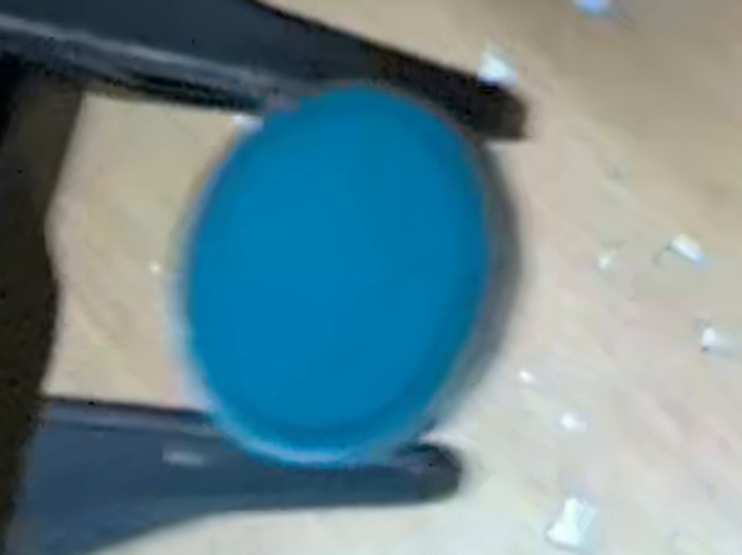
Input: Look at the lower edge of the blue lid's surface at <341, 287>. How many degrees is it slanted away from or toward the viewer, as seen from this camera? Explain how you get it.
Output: Normal (right, down, forward): [-0.18, 0.05, -0.98]
Result: Away by 3°.
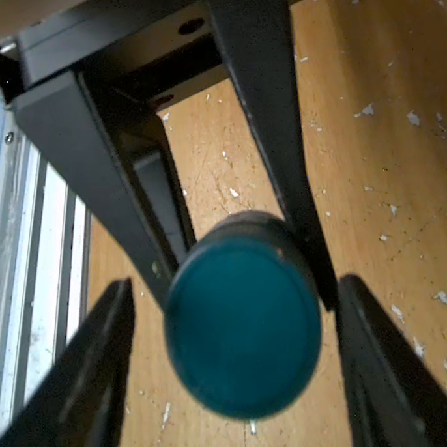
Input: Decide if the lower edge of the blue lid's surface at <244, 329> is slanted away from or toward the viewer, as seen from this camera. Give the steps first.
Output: Normal (right, down, forward): [-0.09, 0.18, -0.98]
Result: Away.
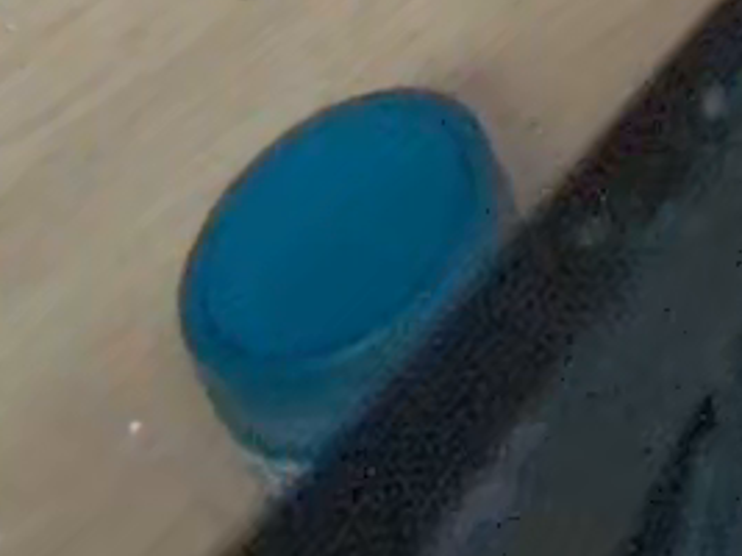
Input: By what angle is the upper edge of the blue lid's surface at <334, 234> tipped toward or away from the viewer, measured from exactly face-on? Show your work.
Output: Normal (right, down, forward): [-0.31, -0.55, -0.78]
Result: Away by 36°.
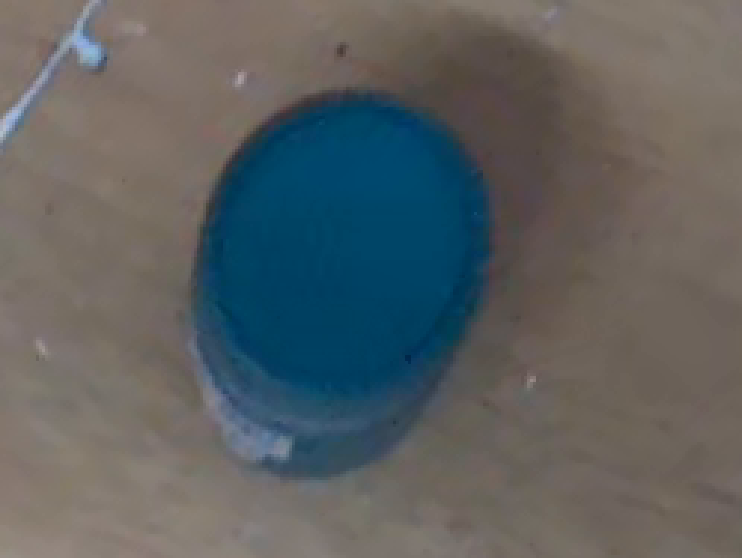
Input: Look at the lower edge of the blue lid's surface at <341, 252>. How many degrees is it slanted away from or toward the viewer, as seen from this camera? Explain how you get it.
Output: Normal (right, down, forward): [0.16, -0.28, -0.95]
Result: Toward by 17°.
